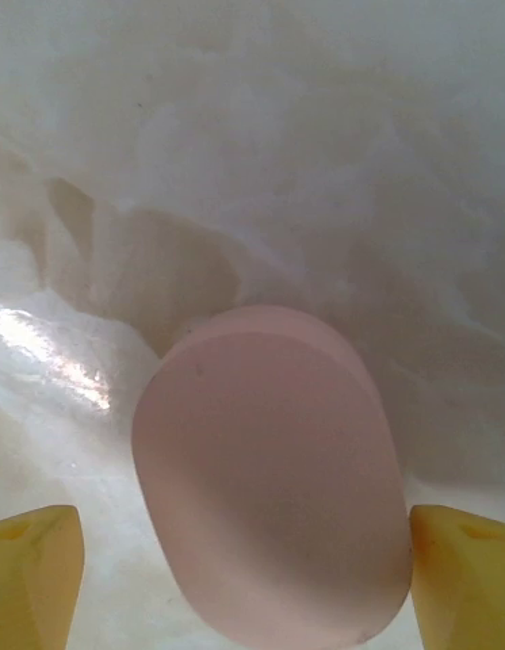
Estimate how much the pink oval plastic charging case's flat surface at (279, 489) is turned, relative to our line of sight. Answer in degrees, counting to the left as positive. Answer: 6
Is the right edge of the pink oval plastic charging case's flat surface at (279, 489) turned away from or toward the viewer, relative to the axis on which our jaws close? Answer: Toward
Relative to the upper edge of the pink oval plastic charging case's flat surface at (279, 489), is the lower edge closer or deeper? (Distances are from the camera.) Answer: Deeper
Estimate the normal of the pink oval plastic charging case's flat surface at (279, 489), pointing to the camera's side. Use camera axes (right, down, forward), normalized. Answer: x=-0.13, y=0.23, z=-0.96
